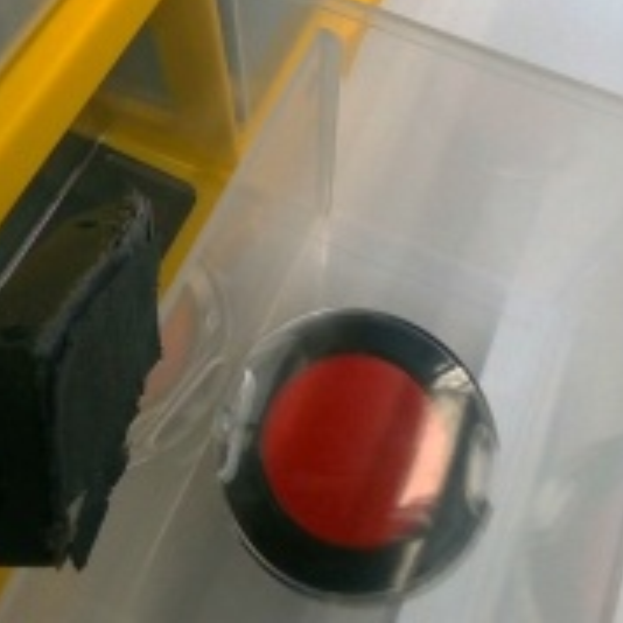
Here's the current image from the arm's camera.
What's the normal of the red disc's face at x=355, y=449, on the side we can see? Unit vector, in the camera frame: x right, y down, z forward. [0.00, -0.35, -0.94]
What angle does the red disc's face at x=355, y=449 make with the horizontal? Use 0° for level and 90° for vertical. 2°
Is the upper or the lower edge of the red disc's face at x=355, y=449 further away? Upper
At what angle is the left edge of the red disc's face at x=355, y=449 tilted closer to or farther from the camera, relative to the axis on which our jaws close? Closer by 1°
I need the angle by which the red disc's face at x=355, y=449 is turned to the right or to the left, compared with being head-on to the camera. Right by 3°
